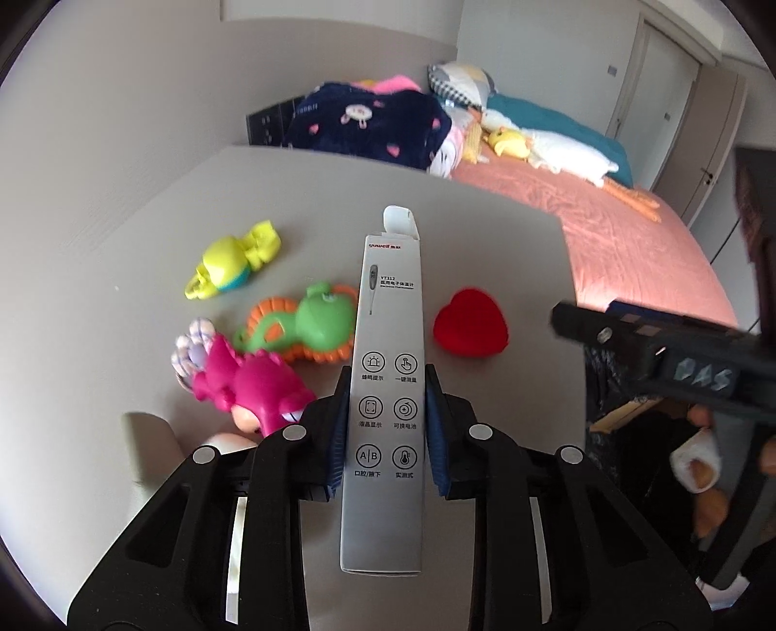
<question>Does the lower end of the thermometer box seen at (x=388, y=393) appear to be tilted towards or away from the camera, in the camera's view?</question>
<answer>Towards.</answer>
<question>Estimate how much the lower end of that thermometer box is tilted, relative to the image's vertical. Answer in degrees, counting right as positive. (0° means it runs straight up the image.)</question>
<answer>-2</answer>
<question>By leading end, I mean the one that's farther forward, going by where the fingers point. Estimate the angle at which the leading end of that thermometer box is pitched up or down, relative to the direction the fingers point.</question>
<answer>Up by 43°.</answer>
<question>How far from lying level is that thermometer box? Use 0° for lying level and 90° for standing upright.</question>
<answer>7°.</answer>
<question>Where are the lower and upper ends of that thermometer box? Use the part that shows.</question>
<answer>(x=380, y=575) and (x=394, y=206)</answer>
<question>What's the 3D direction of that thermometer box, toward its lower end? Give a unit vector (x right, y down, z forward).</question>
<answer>x=-0.04, y=0.86, z=-0.50</answer>
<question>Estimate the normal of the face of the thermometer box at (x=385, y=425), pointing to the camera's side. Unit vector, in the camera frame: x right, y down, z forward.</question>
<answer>x=0.08, y=-0.50, z=-0.86</answer>
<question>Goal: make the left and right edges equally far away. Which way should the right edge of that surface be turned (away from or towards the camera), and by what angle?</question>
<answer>Turn it towards the camera by 4°.</answer>
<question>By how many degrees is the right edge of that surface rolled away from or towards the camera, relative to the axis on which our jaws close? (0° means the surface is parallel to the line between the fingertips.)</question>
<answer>Away by 4°.</answer>
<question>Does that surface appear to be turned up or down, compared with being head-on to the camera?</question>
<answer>Up.</answer>
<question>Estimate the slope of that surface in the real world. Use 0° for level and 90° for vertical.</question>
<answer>7°.</answer>
